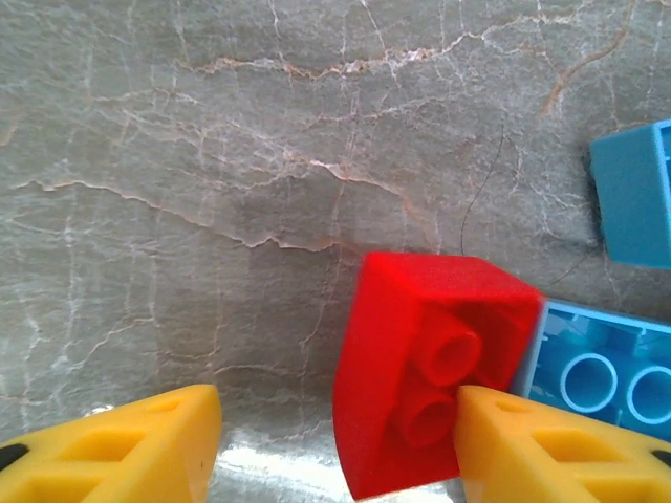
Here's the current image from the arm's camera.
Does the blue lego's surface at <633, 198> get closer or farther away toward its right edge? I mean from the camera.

closer

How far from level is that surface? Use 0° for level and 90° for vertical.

89°

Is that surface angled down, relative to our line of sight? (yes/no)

yes

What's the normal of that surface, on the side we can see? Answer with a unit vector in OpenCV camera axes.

x=-0.98, y=0.20, z=-0.06

